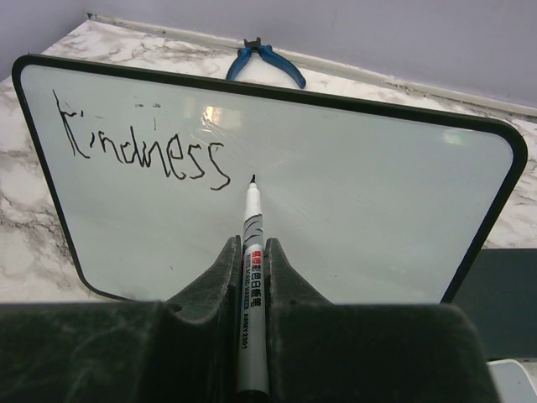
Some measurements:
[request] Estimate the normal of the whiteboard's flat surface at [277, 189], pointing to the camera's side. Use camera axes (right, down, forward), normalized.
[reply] (-0.27, 0.50, -0.82)
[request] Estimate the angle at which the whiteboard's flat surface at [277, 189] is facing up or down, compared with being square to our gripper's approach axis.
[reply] 18 deg up
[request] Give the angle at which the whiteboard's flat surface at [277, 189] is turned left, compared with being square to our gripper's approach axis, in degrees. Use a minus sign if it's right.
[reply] 16
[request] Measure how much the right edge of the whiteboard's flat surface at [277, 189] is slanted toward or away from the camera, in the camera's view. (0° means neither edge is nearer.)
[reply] 16 deg toward
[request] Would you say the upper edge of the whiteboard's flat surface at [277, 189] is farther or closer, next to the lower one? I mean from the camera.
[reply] Closer
